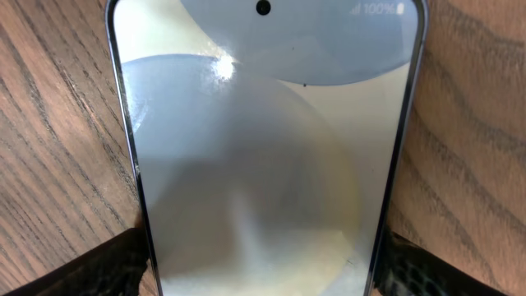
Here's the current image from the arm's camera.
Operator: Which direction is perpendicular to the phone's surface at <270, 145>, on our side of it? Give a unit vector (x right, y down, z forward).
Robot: (0.00, 0.38, -0.93)
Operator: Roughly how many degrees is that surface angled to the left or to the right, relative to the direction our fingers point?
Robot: 0°.
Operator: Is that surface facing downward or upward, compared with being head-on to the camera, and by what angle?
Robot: Downward by 22°.
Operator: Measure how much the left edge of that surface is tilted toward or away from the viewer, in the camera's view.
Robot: Toward the viewer by 2°.
